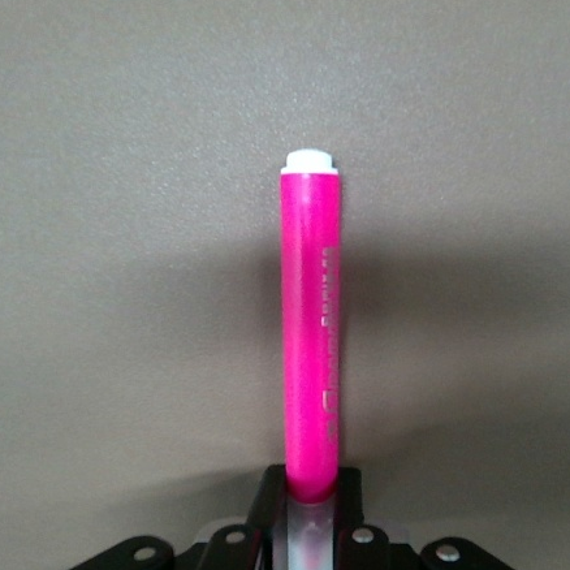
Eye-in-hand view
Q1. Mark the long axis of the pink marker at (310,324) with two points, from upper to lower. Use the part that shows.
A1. (310,150) and (310,503)

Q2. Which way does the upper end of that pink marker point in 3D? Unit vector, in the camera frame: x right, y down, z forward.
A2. [-0.01, -0.99, -0.15]

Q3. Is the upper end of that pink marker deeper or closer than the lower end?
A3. Closer

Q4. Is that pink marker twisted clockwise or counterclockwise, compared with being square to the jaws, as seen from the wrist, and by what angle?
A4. 2 deg clockwise

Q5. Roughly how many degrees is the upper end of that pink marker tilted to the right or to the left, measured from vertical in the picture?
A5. 0 deg

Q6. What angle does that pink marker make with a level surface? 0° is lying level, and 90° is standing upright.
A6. 0 deg

